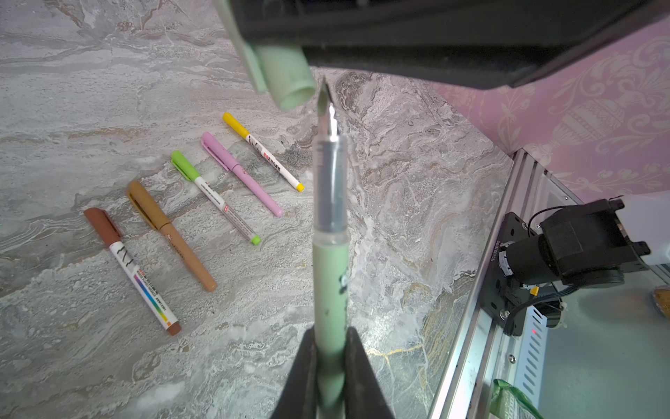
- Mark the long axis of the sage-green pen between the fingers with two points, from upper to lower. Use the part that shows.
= <328, 79> and <332, 418>
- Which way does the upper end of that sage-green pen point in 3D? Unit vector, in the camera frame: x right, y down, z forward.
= x=-0.01, y=-0.98, z=-0.20
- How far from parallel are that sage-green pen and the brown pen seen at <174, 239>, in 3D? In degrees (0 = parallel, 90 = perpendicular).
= 46°.
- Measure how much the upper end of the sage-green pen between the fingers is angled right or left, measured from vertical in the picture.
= Left by 1°.
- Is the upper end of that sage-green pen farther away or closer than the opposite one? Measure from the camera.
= Closer.
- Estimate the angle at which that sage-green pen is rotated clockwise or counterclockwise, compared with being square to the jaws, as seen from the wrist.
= 0°.
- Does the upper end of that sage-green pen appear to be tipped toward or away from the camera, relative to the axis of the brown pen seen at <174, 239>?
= Toward.
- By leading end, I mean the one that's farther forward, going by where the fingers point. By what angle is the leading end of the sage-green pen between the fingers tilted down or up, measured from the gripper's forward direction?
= Up by 74°.
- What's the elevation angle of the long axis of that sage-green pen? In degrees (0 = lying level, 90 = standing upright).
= 35°.
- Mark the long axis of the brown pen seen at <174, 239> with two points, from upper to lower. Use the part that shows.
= <128, 183> and <215, 289>
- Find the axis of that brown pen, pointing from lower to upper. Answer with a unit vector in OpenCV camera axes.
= x=-0.69, y=-0.72, z=0.06
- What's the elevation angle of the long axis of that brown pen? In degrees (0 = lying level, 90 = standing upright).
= 1°.
